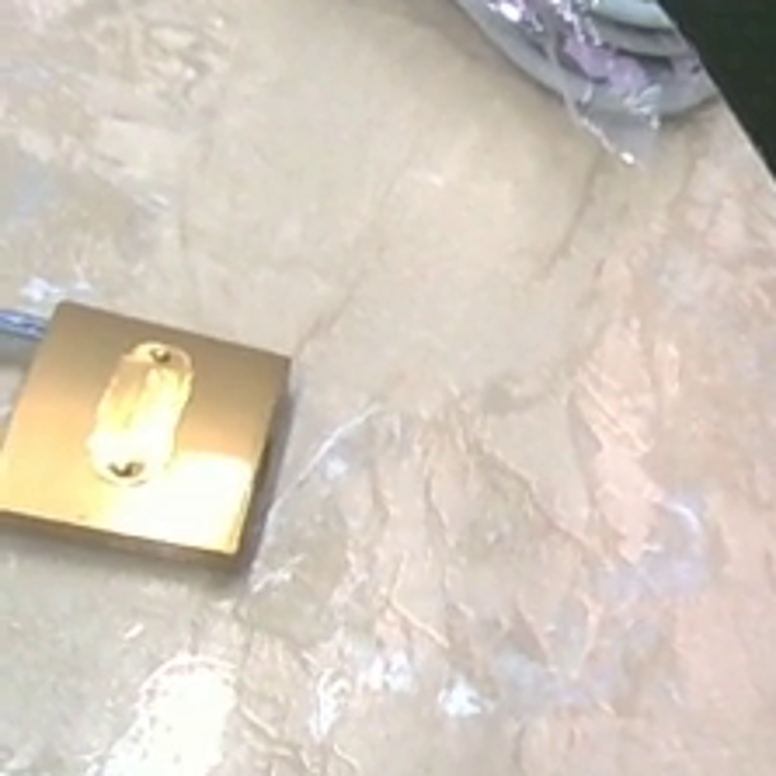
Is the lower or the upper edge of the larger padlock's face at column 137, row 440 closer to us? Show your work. Normal (right, down, forward): x=0.08, y=-0.56, z=-0.82
Result: The lower edge
